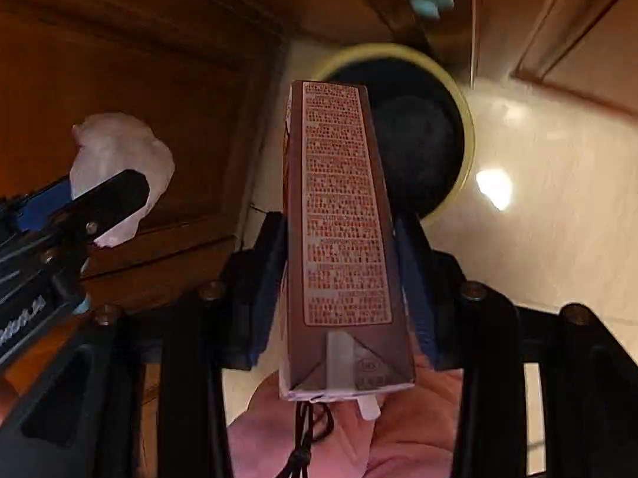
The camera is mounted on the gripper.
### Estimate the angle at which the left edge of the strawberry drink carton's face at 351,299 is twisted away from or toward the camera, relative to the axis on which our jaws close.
Toward by 10°.

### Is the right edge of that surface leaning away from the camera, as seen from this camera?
Yep.

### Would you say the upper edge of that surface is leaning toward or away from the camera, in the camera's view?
Away.

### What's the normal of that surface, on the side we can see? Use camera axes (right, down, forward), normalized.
[0.13, -0.51, -0.85]

